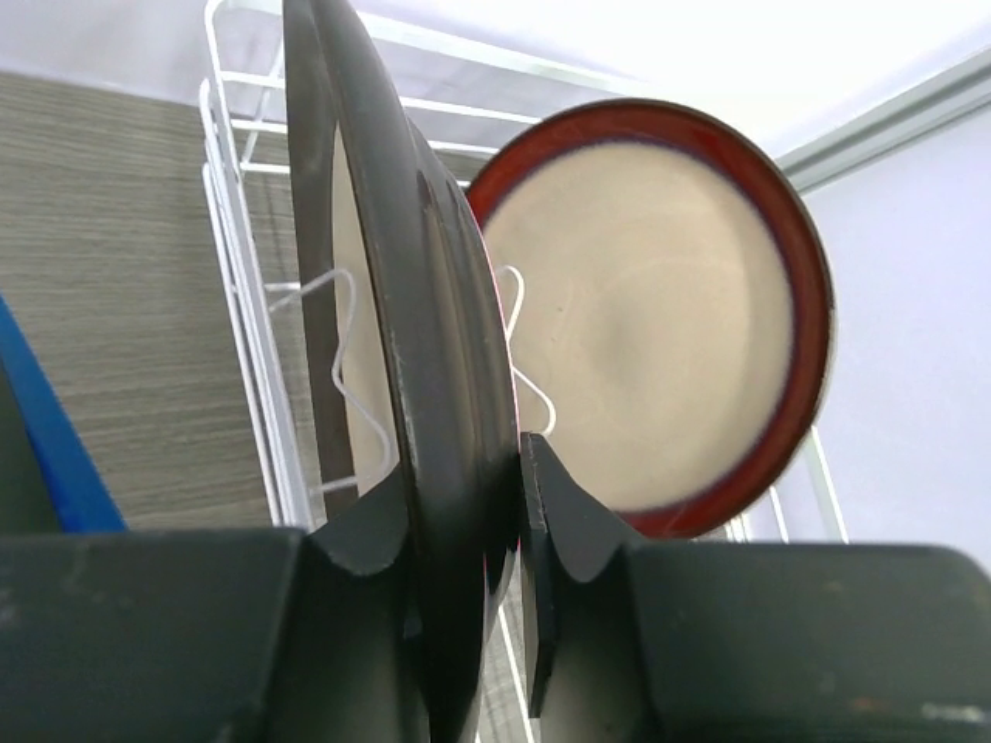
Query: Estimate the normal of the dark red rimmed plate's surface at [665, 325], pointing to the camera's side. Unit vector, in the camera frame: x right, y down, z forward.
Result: [-0.62, 0.06, -0.78]
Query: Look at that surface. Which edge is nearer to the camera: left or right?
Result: right
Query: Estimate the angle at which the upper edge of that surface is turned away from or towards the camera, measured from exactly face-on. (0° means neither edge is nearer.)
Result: 0 degrees
